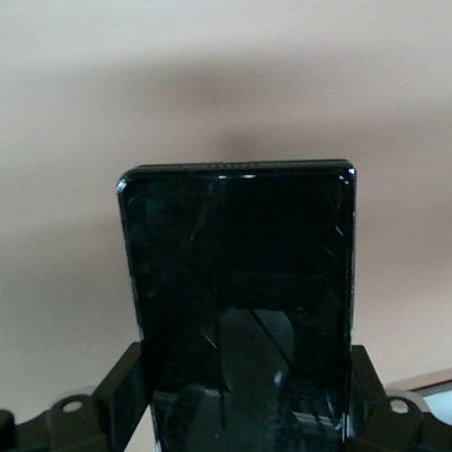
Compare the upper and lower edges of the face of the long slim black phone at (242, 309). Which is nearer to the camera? upper
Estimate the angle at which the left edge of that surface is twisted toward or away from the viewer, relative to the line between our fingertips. 0°
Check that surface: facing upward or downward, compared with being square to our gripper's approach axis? down
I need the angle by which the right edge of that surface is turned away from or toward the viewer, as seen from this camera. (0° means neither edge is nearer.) 4° toward
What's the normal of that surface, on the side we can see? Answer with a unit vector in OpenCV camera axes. x=-0.11, y=0.30, z=-0.95
